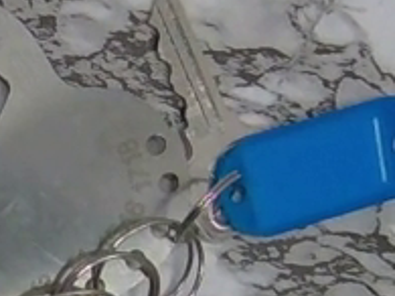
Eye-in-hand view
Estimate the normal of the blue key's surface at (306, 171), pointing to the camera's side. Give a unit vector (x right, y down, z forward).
x=0.52, y=-0.08, z=-0.85
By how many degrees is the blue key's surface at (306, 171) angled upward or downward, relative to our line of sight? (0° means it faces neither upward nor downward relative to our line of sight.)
up by 3°
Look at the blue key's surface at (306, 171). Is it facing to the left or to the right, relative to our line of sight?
right
